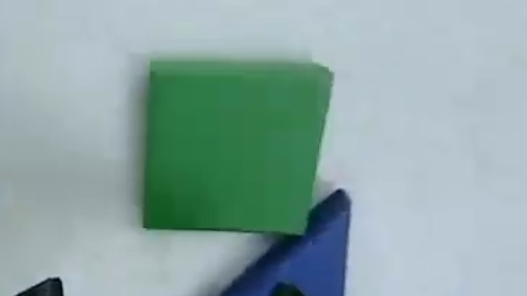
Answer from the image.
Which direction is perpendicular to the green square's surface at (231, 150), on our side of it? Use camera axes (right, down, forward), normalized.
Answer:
x=0.16, y=0.33, z=-0.93
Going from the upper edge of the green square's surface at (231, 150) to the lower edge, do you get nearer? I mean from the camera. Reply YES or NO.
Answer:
NO
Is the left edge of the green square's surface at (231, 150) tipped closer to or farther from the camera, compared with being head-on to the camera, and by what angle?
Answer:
Closer by 7°
